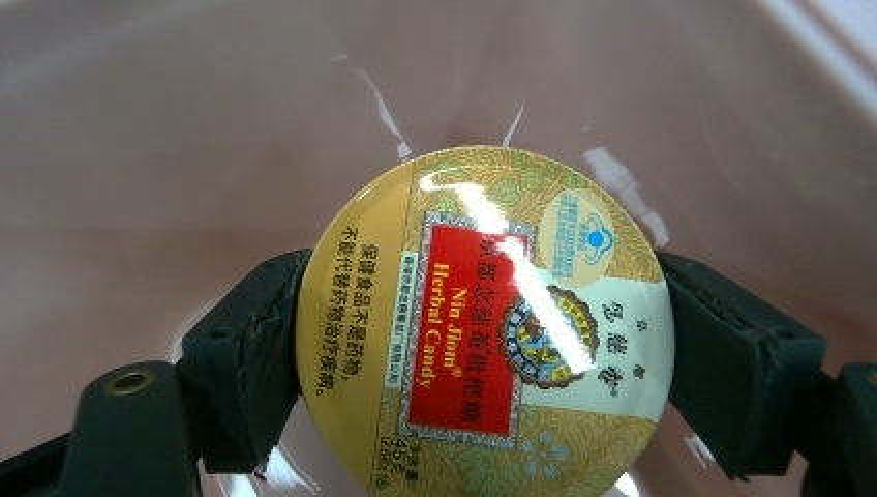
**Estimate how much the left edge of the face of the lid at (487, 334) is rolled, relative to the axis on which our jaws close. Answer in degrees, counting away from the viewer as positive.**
0

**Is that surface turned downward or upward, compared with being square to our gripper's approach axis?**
upward

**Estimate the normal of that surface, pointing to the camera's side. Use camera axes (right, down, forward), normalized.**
[0.01, -0.13, -0.99]

